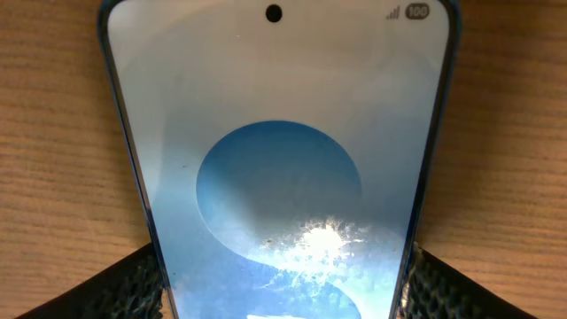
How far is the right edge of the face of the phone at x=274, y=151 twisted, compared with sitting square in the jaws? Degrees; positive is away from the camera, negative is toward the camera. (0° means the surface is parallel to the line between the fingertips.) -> -2
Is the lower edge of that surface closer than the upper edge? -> nope
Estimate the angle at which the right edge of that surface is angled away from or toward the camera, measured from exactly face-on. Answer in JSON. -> {"direction": "toward", "degrees": 4}
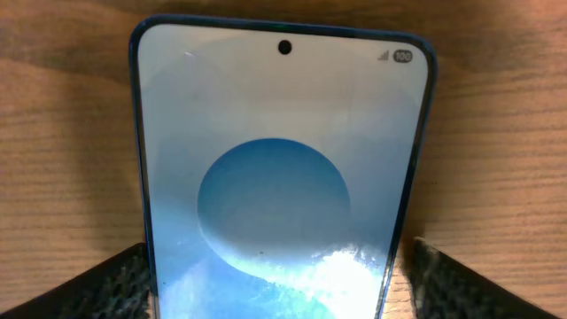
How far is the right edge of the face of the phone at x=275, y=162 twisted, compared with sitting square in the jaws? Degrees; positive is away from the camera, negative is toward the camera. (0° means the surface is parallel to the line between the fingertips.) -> 2
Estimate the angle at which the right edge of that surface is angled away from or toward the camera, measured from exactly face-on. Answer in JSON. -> {"direction": "none", "degrees": 0}
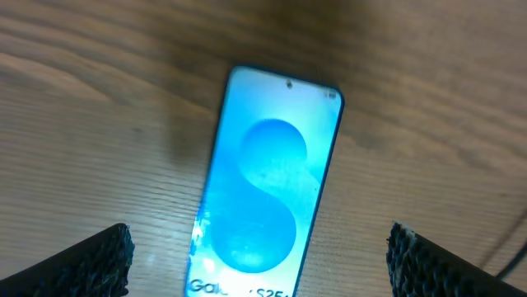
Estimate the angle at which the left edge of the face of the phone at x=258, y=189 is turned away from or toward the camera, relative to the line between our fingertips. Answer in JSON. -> {"direction": "toward", "degrees": 6}
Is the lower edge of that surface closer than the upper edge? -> nope
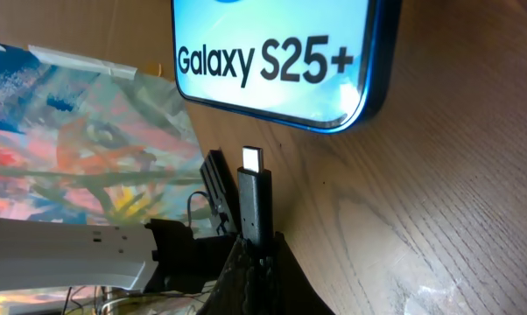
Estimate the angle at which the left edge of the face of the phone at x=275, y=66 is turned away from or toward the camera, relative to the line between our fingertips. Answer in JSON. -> {"direction": "away", "degrees": 49}
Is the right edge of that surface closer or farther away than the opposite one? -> closer
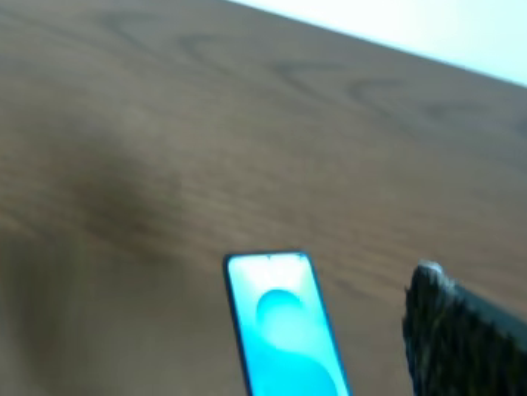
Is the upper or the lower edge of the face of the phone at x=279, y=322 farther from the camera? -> the upper edge
